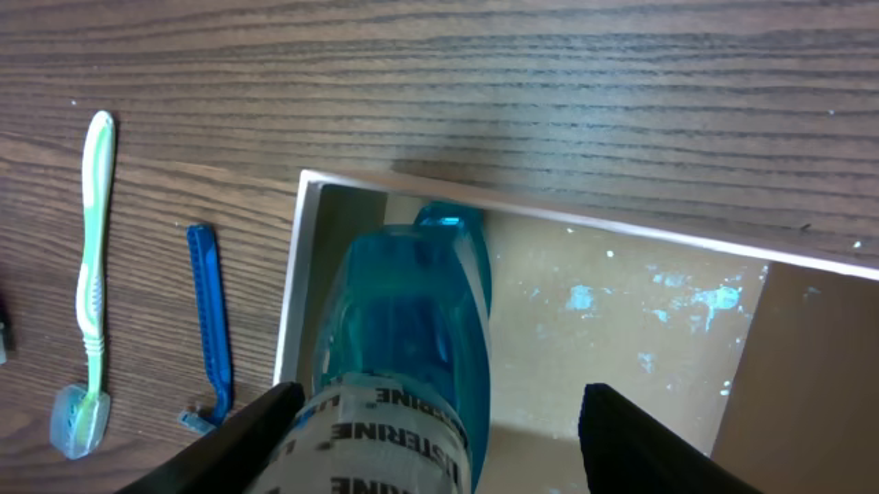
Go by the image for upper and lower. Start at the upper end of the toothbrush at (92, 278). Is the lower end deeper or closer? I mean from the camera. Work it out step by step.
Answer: Ends: lower (82, 456); upper (101, 111)
Axis, upper to lower (right, down, forward): (-0.16, 0.98, 0.13)
Result: deeper
